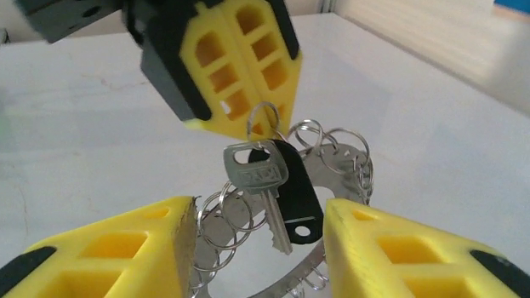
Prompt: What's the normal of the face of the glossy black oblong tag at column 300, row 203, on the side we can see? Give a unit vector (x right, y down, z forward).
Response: x=-0.13, y=0.45, z=-0.88

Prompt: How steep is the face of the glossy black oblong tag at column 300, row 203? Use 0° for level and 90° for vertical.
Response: 77 degrees.

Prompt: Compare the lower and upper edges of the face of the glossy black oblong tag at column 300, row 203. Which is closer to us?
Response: The upper edge.

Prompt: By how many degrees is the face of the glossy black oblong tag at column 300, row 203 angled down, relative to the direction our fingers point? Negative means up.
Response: -9

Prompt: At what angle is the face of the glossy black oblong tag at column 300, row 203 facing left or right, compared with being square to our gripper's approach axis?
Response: Left by 8 degrees.

